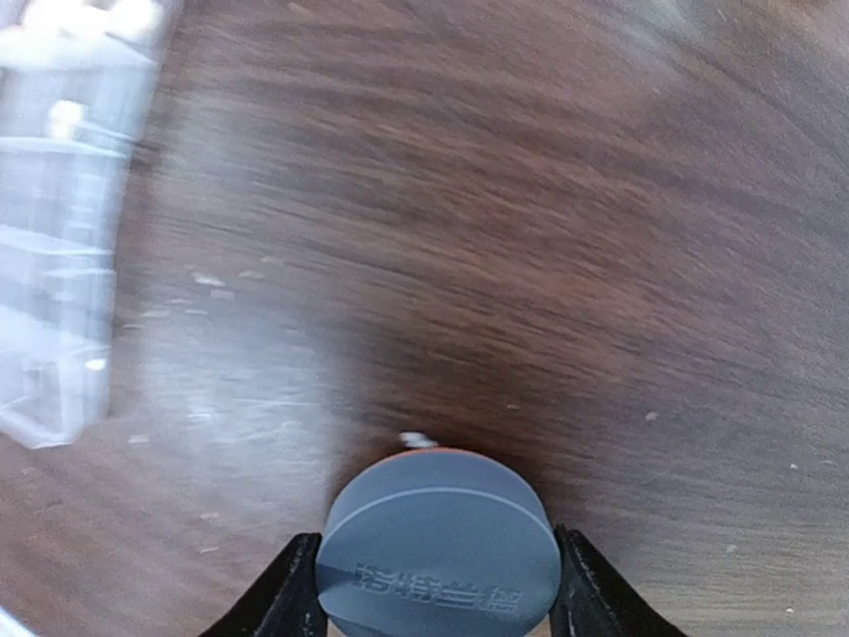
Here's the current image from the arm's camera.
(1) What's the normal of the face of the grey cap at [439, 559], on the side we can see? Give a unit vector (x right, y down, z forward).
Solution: (0.00, 0.10, -0.99)
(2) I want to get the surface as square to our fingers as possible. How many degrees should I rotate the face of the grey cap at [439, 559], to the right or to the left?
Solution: Turn it 1° to the left.
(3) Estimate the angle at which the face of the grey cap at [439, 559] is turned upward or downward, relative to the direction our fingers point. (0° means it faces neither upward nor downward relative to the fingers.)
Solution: 18° upward.
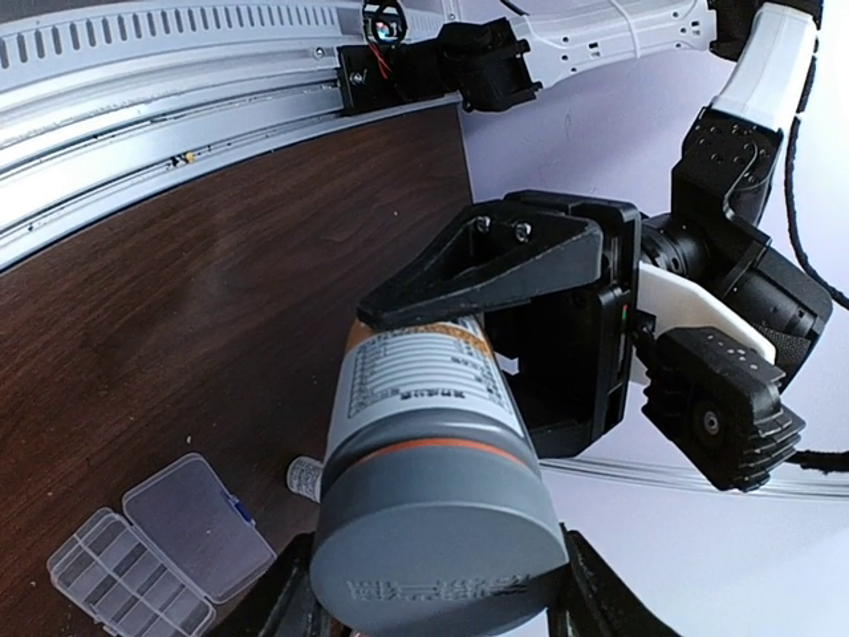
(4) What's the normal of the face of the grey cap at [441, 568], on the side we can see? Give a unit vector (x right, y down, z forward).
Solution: (-0.01, 0.32, -0.95)
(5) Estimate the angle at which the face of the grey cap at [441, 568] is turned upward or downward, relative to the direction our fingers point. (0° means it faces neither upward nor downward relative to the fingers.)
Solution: 6° upward.
